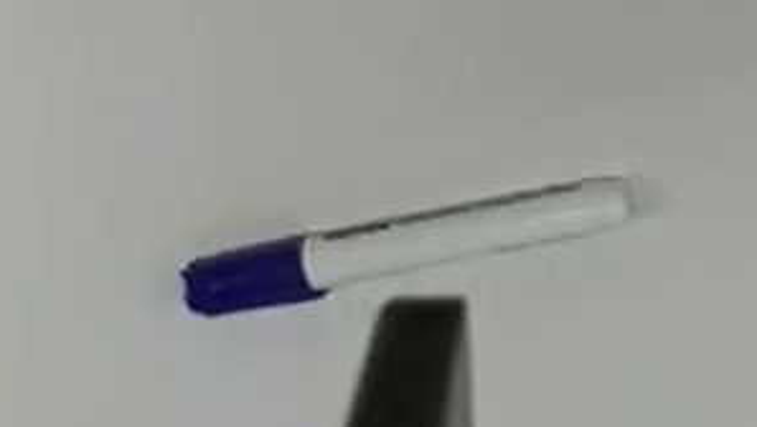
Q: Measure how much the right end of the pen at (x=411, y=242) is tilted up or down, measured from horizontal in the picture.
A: up by 12°
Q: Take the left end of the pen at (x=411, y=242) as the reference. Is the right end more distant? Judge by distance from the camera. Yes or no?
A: no
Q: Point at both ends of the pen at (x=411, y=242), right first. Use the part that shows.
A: (x=631, y=195) and (x=183, y=291)
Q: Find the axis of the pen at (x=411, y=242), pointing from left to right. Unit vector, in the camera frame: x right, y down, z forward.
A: [0.96, -0.21, -0.19]
